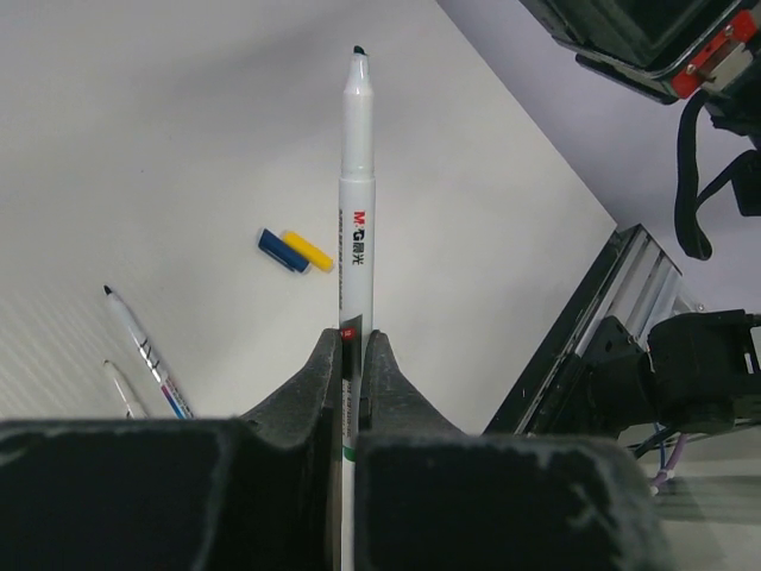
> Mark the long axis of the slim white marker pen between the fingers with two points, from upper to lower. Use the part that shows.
(361, 47) and (351, 460)
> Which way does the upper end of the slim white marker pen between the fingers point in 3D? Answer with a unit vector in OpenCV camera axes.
(0.04, -0.95, -0.30)
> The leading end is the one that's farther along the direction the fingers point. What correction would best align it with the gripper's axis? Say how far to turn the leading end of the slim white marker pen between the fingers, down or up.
turn it 58 degrees down
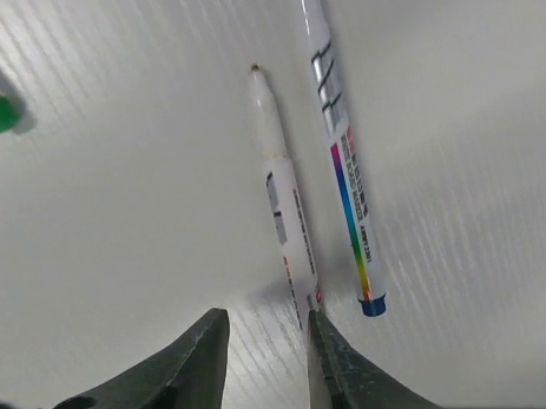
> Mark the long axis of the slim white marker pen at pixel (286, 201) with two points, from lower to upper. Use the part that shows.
(314, 328) and (255, 65)
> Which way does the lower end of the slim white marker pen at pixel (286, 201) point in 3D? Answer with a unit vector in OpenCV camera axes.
(0.22, 0.97, 0.11)
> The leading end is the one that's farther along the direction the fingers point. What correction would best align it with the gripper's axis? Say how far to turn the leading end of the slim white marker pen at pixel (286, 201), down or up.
turn it 54 degrees down
